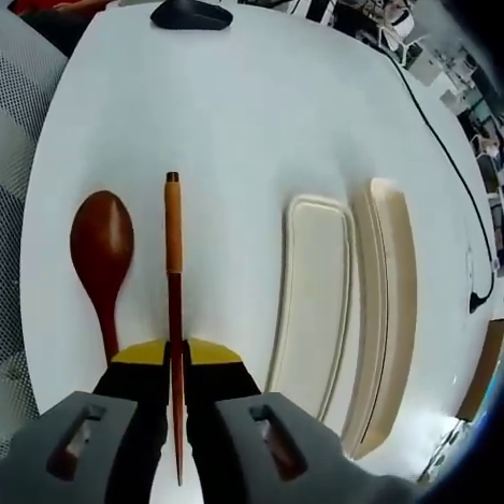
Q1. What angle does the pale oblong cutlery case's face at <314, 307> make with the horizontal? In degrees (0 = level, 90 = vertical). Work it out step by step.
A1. Normal (right, down, forward): (0.29, -0.15, -0.94)
Up: (0.29, -0.15, -0.94)
Result: 0°

